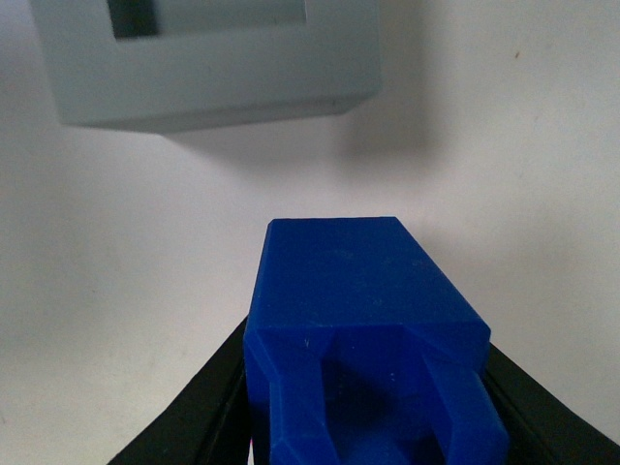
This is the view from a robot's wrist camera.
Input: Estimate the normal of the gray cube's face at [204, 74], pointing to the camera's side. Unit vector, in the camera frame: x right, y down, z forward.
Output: [0.10, 0.17, -0.98]
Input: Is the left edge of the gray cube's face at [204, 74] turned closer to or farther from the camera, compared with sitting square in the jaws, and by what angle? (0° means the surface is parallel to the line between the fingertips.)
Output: Closer by 5°.
